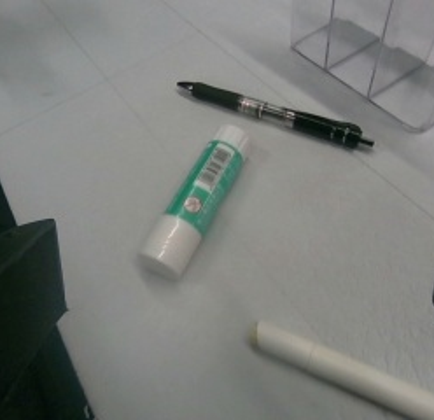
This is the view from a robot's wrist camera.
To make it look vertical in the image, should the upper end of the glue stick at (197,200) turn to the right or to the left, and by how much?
Turn it to the left by 31°.
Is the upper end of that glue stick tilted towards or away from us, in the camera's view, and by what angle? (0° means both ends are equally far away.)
Away from us by 26°.
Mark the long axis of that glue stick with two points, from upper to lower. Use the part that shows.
(241,129) and (154,272)
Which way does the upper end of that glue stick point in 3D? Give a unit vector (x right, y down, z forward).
(0.45, -0.78, 0.43)
